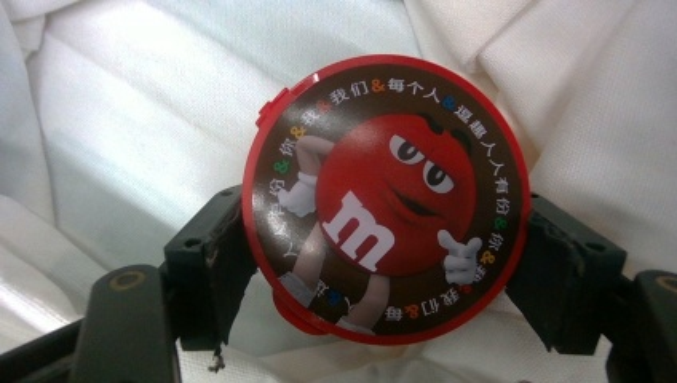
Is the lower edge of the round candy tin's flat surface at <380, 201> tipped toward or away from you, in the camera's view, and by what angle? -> 1° away
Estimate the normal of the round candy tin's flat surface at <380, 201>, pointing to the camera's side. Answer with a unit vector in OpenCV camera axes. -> [0.02, -0.01, -1.00]
